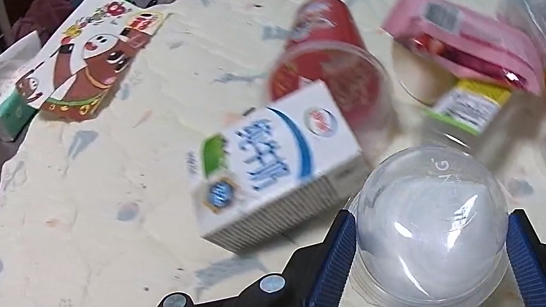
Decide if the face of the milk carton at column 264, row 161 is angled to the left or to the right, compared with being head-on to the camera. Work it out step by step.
Normal (right, down, forward): x=-0.36, y=-0.47, z=-0.81
Result: to the left
